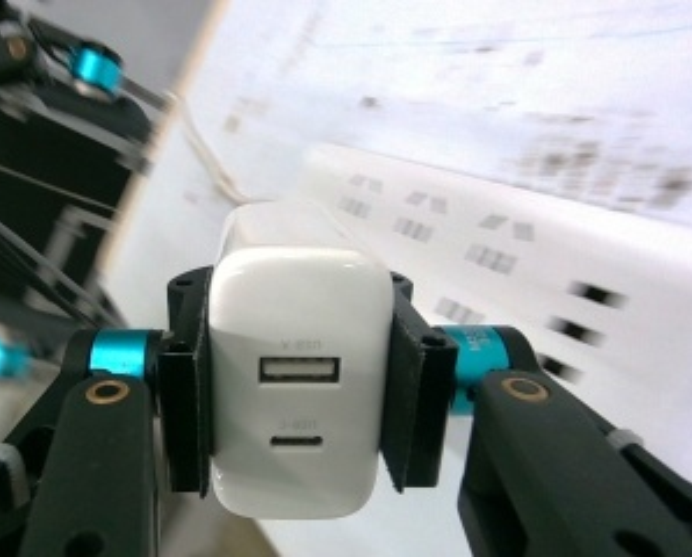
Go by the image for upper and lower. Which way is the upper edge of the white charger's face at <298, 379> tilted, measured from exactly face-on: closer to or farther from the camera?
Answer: Closer
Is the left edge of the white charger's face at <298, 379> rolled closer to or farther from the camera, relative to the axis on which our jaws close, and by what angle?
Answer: 1° farther
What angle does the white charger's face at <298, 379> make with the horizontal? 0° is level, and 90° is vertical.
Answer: 62°
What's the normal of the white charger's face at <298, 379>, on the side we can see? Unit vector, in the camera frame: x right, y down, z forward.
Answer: [0.21, 0.26, -0.94]
